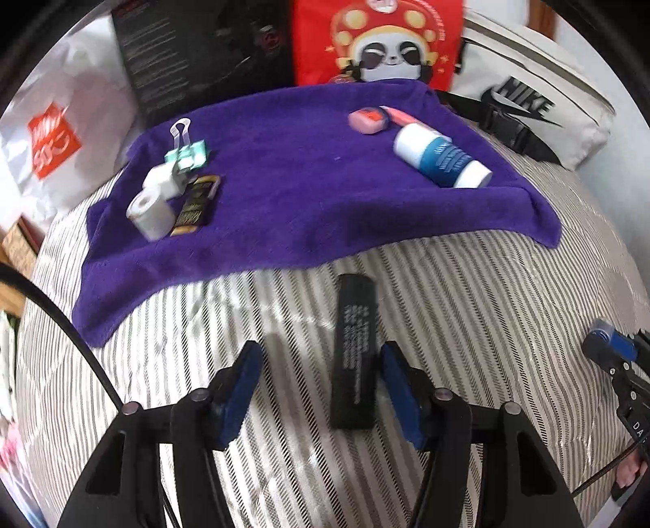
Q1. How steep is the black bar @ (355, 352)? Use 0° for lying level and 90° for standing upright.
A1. 5 degrees

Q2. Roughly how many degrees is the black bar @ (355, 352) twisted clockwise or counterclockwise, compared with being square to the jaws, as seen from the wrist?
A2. 5 degrees clockwise

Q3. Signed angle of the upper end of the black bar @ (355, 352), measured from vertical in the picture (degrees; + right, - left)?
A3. 3

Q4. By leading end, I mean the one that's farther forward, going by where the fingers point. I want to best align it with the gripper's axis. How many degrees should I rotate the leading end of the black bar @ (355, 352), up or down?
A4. turn it 52 degrees down

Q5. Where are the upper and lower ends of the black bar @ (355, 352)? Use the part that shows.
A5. (358, 273) and (350, 430)

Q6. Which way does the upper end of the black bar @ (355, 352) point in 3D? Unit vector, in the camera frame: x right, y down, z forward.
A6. (0.07, -0.89, 0.45)

